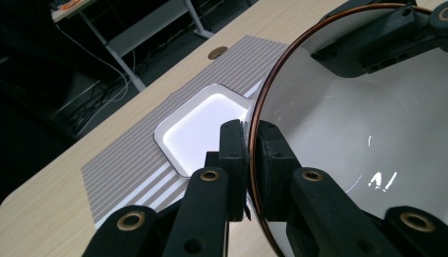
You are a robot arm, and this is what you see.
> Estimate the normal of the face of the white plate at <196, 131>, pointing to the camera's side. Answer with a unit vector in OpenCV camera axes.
(-0.37, -0.62, -0.69)
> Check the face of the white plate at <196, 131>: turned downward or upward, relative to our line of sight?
Up.
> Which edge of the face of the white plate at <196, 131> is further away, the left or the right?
Left.
